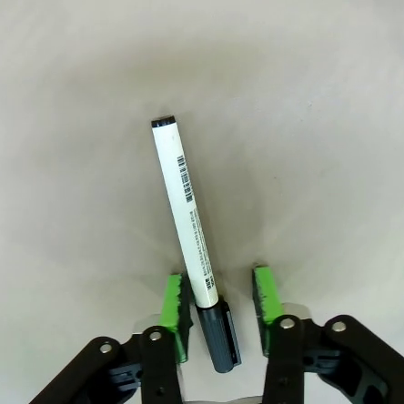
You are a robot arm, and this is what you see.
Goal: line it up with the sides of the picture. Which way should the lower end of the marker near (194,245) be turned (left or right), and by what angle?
turn it left by 15°
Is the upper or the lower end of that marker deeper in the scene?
lower
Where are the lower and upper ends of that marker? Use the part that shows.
(228,371) and (161,118)
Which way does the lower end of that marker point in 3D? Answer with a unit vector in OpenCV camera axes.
(0.23, 0.92, 0.31)
